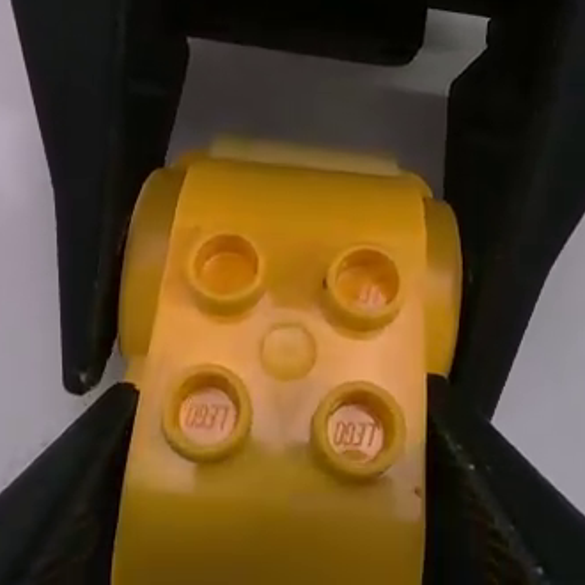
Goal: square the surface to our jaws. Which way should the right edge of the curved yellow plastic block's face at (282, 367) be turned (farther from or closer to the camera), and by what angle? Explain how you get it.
Normal (right, down, forward): x=0.03, y=-0.23, z=-0.97
Line between the fingertips: x=1.00, y=-0.01, z=0.02
Result: turn it closer to the camera by 1°
